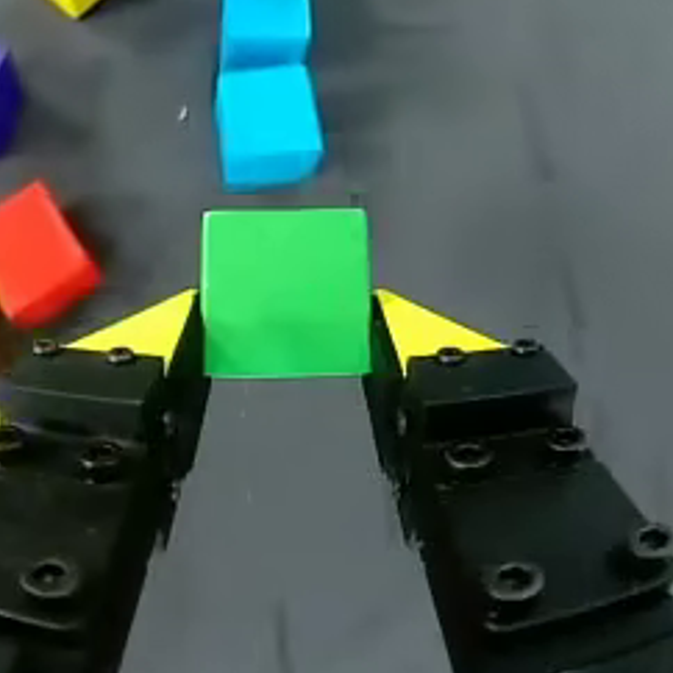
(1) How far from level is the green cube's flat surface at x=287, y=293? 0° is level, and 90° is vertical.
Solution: 9°
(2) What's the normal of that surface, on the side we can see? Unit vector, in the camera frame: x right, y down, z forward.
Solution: (0.07, 0.00, -1.00)
